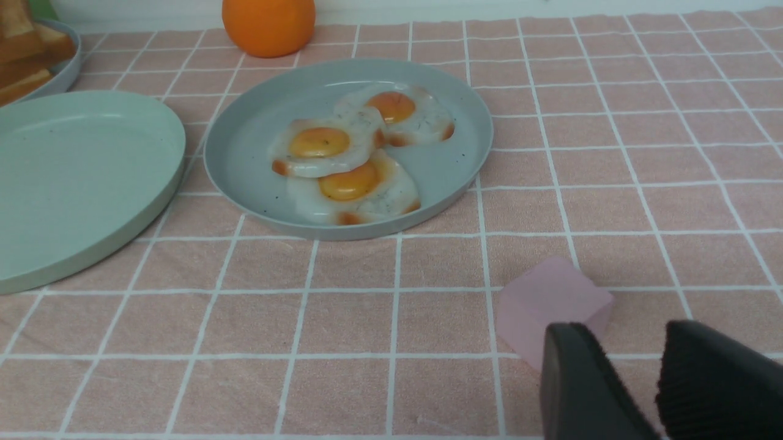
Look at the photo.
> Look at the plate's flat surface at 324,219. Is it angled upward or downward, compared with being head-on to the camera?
upward
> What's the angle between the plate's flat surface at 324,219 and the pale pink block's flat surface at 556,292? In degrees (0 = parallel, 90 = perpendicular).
1 deg
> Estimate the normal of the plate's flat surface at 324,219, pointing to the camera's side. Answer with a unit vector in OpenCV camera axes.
x=-0.06, y=-0.71, z=-0.70
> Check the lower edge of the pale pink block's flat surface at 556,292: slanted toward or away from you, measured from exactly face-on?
toward me
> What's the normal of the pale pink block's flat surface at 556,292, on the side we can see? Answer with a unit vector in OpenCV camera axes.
x=-0.06, y=-0.72, z=-0.69
